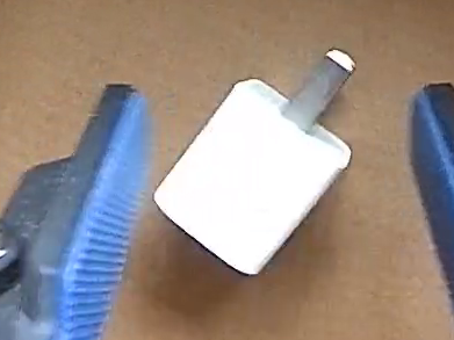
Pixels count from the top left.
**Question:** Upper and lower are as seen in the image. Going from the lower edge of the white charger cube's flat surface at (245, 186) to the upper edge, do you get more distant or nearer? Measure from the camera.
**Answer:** Nearer.

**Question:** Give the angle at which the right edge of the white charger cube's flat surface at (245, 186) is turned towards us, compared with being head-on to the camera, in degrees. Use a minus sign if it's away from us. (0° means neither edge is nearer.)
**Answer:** 10

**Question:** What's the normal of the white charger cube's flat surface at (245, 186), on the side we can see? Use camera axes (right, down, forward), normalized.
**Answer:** [-0.20, 0.20, -0.96]

